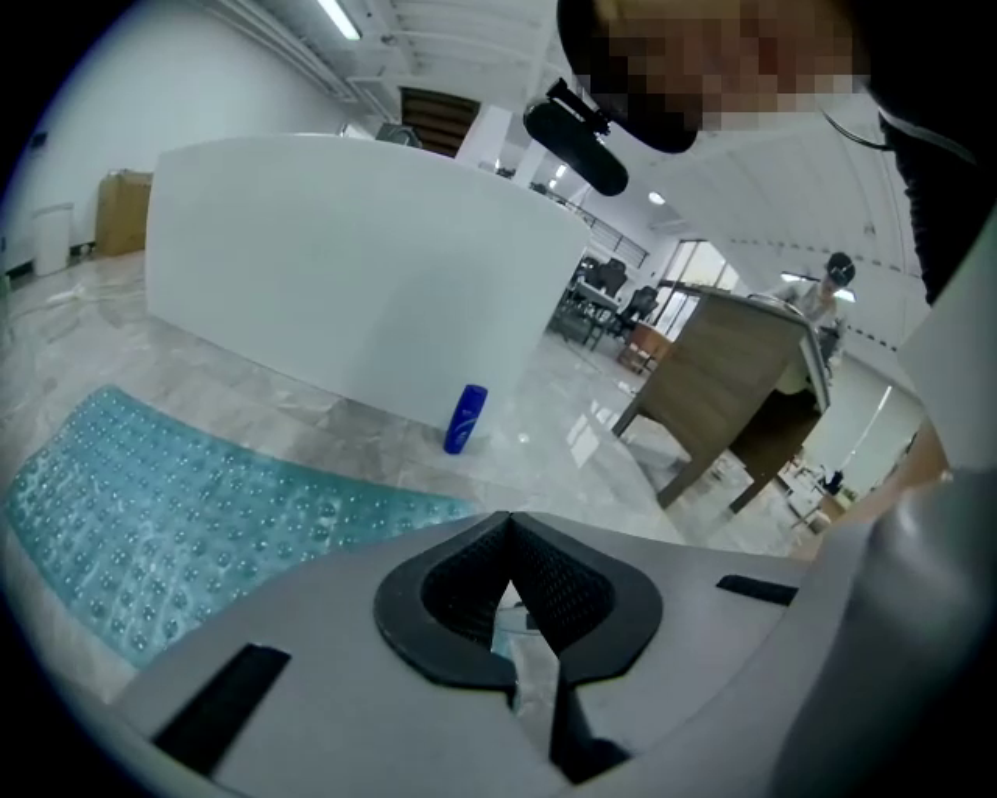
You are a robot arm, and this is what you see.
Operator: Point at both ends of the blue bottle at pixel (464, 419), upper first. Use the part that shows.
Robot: (480, 385) and (449, 454)
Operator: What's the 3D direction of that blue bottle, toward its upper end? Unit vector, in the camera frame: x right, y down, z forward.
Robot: [0.42, -0.83, -0.36]
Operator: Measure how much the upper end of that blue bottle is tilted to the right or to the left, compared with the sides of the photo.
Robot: right by 24 deg
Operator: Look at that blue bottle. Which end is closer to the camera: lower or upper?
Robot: upper
